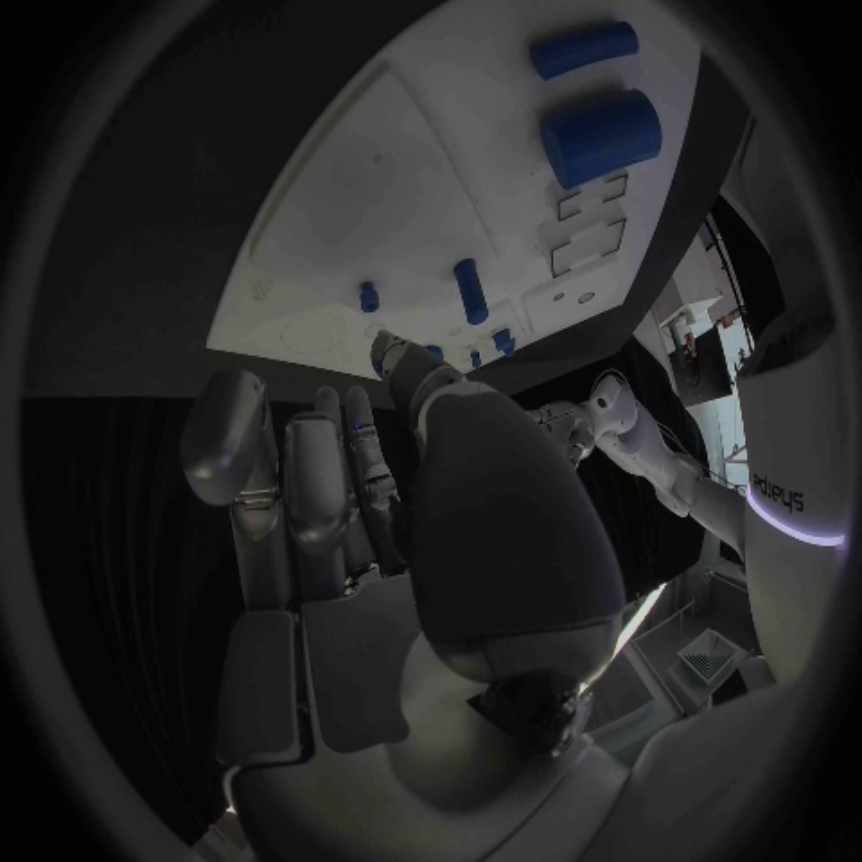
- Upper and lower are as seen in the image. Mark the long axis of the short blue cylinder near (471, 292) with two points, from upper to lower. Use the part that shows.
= (462, 260) and (480, 323)
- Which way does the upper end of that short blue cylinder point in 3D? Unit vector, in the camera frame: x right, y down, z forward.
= (-0.25, -0.97, 0.02)
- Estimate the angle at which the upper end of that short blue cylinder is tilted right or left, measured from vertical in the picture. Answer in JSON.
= {"direction": "left", "degrees": 16}
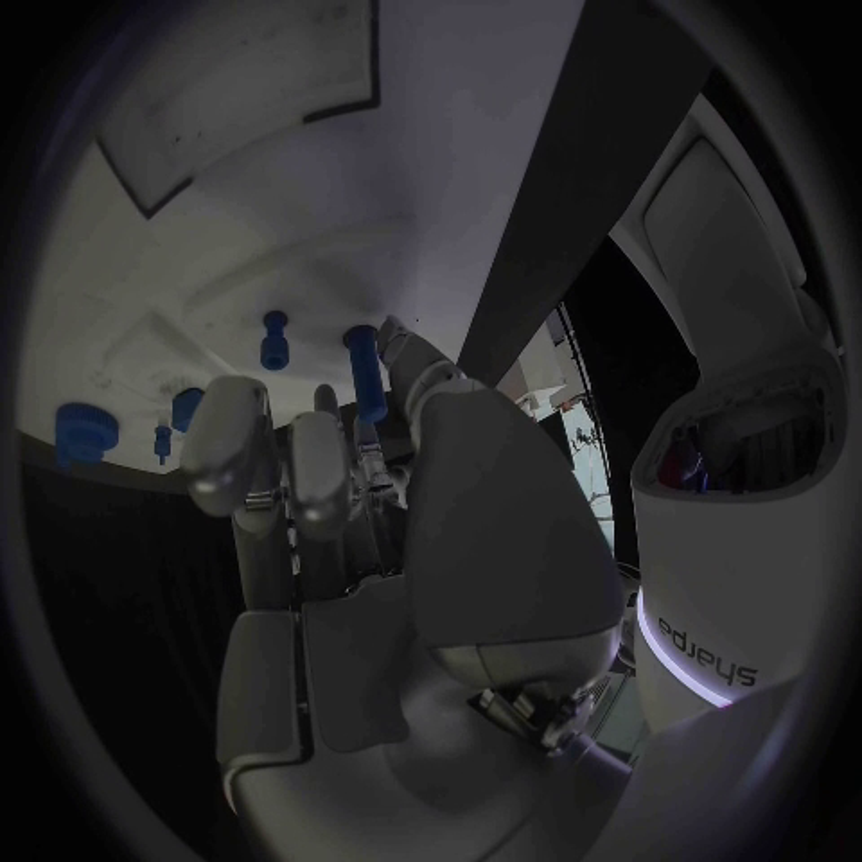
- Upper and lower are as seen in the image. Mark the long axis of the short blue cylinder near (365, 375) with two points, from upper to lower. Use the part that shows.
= (358, 326) and (374, 422)
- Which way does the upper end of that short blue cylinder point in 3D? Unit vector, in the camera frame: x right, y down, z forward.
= (-0.28, -0.92, 0.26)
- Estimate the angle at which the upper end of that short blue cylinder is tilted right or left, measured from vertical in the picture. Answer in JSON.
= {"direction": "left", "degrees": 10}
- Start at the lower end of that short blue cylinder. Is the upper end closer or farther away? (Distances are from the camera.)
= farther away
